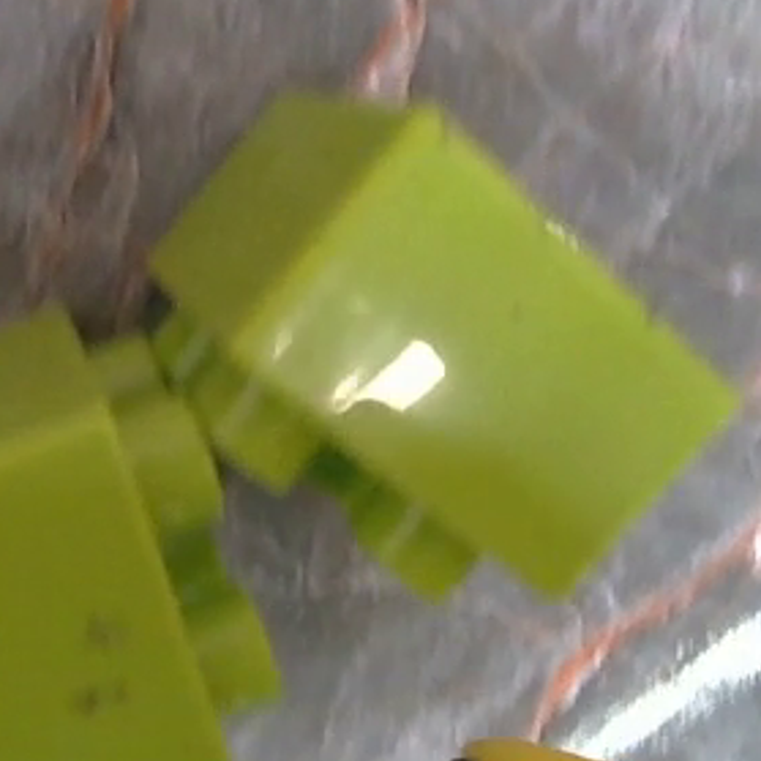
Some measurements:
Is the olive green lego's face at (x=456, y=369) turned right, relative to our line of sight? Yes.
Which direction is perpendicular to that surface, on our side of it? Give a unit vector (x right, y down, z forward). x=0.37, y=0.26, z=-0.89
